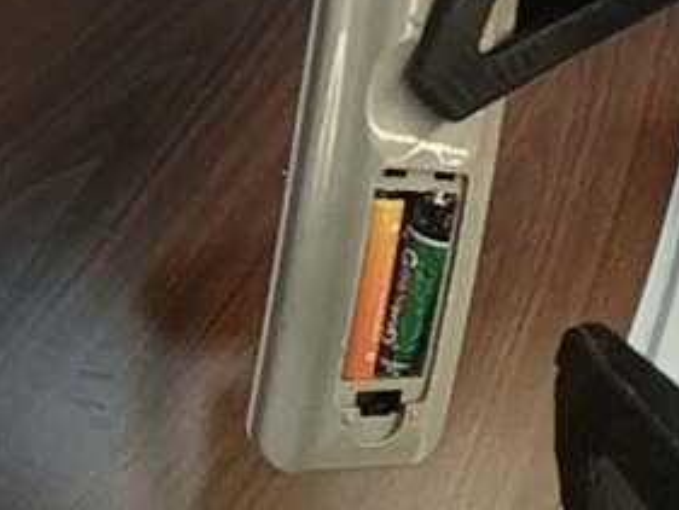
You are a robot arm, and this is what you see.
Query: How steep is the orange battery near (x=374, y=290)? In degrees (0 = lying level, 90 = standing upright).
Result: 40 deg
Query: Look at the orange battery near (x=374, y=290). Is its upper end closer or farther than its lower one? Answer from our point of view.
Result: Closer
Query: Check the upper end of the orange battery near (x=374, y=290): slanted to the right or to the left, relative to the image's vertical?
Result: Right
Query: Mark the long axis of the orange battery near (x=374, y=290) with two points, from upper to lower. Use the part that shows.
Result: (x=390, y=198) and (x=356, y=381)
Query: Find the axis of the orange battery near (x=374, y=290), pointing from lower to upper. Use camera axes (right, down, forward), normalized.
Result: [0.16, -0.96, -0.22]
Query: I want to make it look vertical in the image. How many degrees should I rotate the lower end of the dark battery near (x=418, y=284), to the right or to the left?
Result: Turn it 12 deg right
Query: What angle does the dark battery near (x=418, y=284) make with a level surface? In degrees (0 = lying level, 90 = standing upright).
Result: 41 deg
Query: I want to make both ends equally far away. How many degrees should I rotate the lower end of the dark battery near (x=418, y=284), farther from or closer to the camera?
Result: Turn it 15 deg closer to the camera
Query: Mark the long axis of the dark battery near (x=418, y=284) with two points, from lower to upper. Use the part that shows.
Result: (x=397, y=378) and (x=436, y=191)
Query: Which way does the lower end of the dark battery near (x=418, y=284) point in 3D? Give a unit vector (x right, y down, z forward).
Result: [-0.17, 0.96, 0.23]
